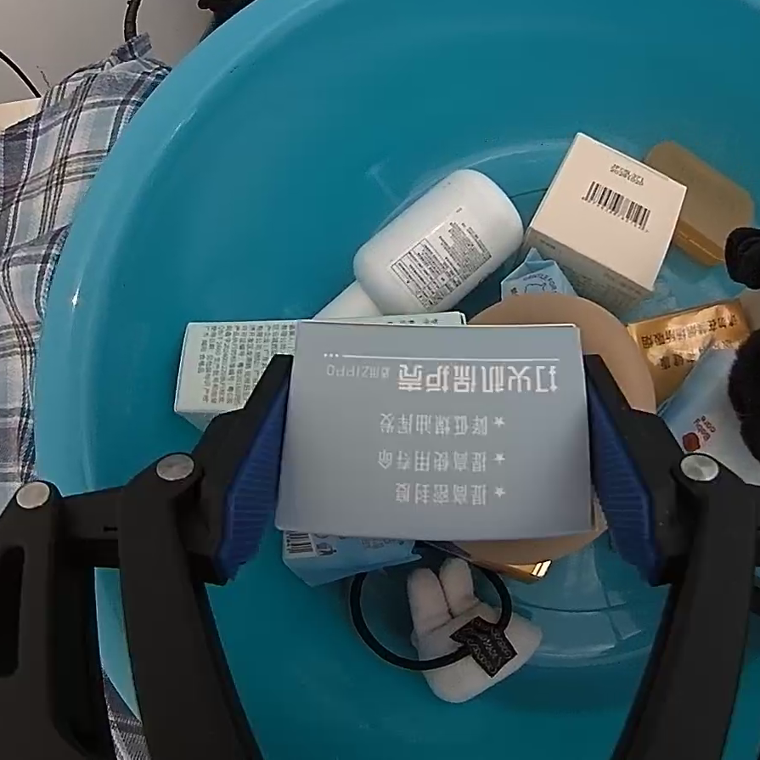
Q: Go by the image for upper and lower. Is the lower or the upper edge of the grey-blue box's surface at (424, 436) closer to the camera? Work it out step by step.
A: Normal (right, down, forward): x=-0.09, y=-0.25, z=-0.96
Result: the lower edge
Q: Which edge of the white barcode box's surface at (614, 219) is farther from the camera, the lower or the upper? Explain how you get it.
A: Normal (right, down, forward): x=-0.08, y=-0.14, z=-0.99
Result: the upper edge
